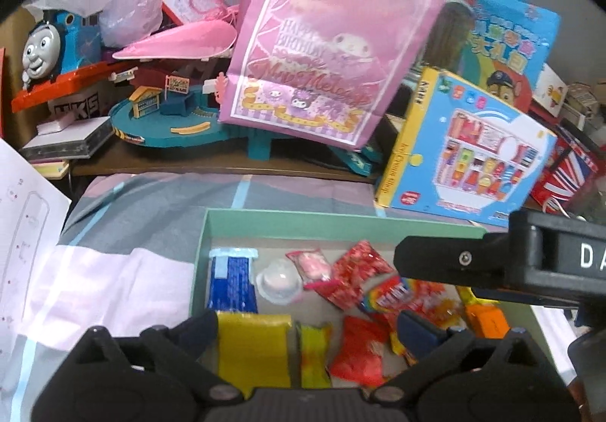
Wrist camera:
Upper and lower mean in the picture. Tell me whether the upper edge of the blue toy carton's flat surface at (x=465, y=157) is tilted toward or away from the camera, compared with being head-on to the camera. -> toward
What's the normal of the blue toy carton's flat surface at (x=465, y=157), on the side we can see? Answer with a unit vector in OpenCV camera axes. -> x=0.07, y=0.60, z=-0.80
